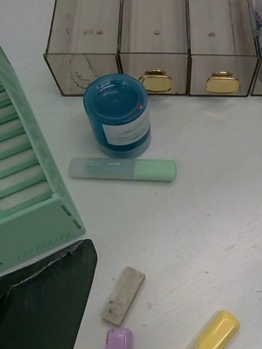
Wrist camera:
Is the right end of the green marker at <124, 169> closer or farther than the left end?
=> closer
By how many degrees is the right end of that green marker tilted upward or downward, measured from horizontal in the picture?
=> down by 2 deg
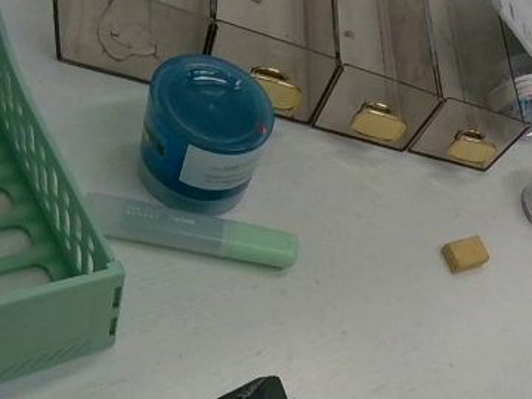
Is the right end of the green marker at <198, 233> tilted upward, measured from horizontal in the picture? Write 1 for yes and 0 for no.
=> 0
